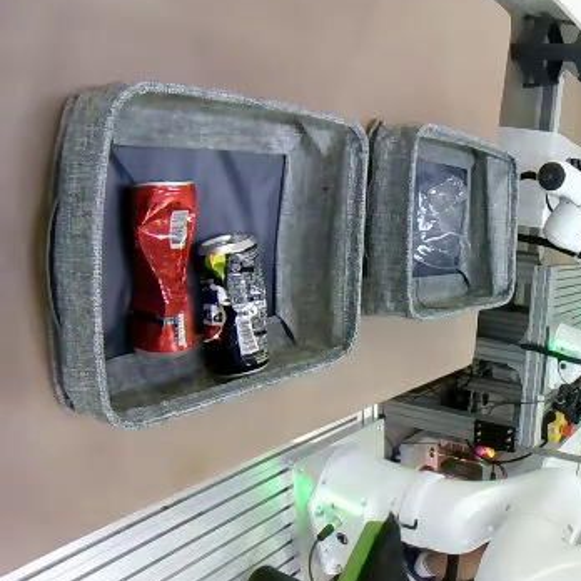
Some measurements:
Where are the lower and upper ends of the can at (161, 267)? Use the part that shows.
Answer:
(158, 352) and (168, 182)
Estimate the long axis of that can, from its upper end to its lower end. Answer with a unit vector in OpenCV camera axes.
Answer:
x=-0.08, y=0.98, z=0.16
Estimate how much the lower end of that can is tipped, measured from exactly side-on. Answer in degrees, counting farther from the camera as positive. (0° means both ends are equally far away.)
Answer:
8
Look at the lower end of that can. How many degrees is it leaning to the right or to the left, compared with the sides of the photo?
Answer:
To the left by 3 deg.
